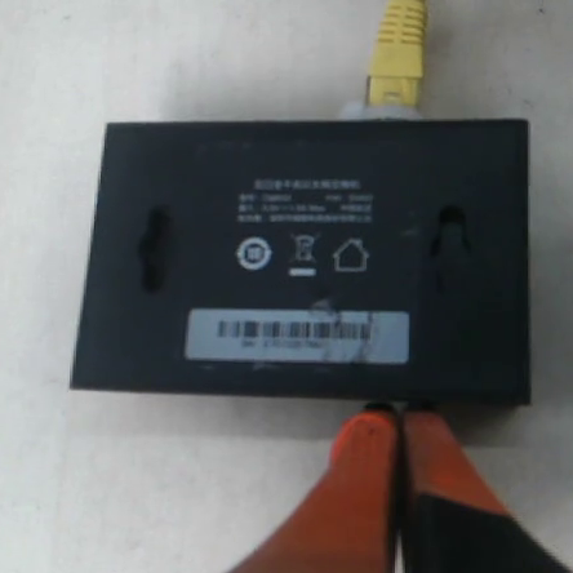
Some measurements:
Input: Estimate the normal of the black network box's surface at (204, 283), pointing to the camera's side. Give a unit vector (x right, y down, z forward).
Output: (-0.28, -0.22, -0.93)
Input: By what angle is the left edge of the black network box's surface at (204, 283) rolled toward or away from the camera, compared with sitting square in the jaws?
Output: Away from the camera by 7 degrees
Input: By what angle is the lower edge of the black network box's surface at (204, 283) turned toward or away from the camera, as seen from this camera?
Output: Toward the camera by 14 degrees
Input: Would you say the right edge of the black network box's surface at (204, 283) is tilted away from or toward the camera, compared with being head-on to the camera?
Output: Toward the camera
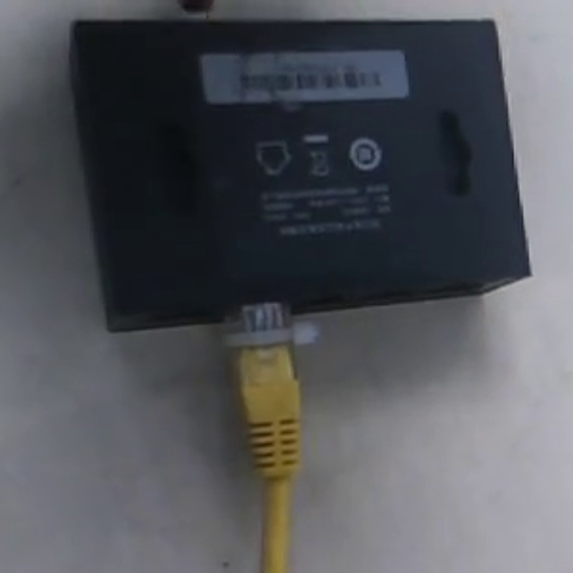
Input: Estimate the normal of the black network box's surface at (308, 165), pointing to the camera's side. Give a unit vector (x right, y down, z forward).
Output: (0.25, -0.21, -0.95)
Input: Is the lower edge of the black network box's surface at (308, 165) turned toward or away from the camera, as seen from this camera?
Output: Toward the camera
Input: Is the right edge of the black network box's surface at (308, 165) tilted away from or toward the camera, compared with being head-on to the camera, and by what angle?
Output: Away from the camera by 17 degrees
